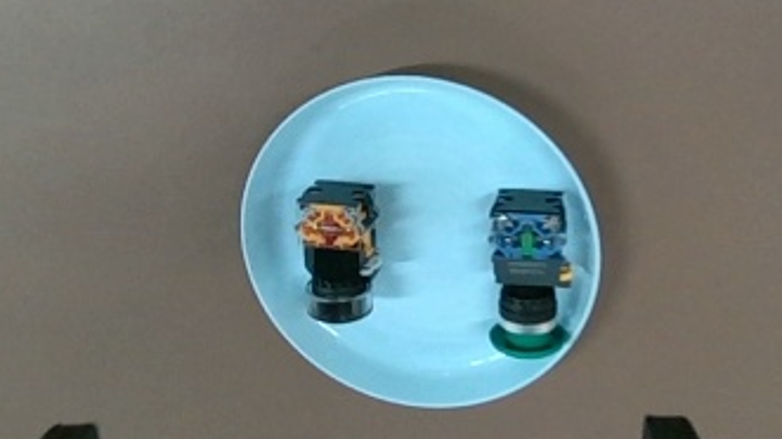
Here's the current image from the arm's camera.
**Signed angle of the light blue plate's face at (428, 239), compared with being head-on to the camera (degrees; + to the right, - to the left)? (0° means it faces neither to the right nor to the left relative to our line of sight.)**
-12

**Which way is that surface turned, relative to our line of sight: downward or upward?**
Downward

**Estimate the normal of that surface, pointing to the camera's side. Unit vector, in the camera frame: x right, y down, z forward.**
x=-0.23, y=0.41, z=-0.88

